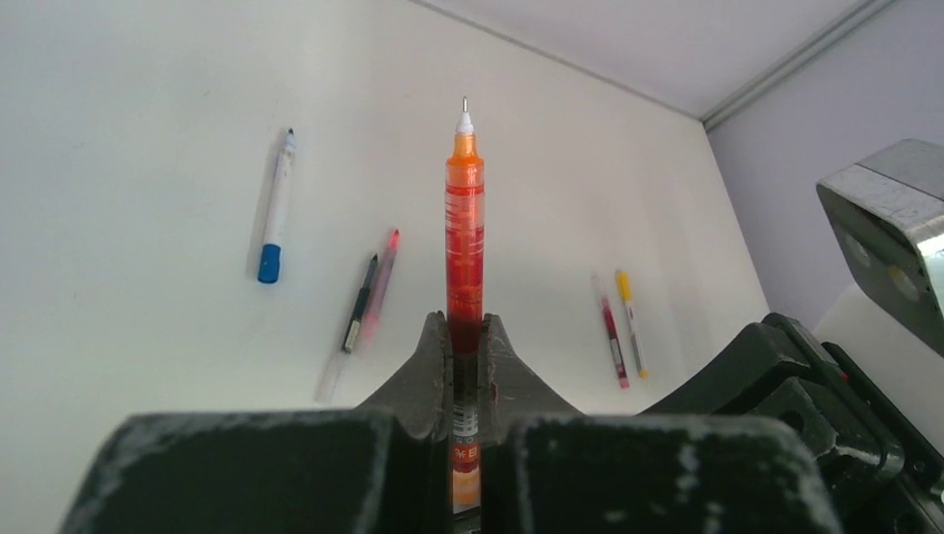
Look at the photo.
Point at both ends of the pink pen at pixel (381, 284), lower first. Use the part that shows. (365, 340) and (397, 229)
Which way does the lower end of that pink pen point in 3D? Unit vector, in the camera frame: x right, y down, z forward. (-0.16, 0.84, -0.51)
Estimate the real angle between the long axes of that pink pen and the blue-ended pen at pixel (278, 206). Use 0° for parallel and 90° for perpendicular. 13 degrees
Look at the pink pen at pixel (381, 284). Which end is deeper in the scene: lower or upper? upper
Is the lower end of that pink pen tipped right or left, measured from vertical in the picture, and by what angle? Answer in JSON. {"direction": "left", "degrees": 16}
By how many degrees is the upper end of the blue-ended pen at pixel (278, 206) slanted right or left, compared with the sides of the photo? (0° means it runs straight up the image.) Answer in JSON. {"direction": "right", "degrees": 9}
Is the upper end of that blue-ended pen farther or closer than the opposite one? farther
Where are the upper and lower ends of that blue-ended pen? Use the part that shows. (290, 129) and (266, 283)
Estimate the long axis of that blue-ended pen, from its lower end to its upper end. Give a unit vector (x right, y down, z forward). (-0.04, -0.90, 0.44)
